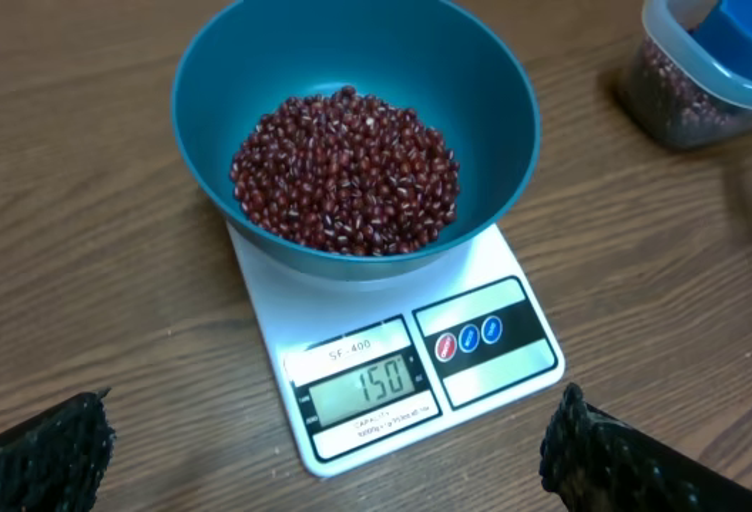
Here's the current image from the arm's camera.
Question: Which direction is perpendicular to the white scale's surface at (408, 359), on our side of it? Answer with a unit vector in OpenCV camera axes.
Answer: [0.19, -0.34, -0.92]

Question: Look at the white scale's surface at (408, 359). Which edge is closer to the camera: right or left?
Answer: the left edge

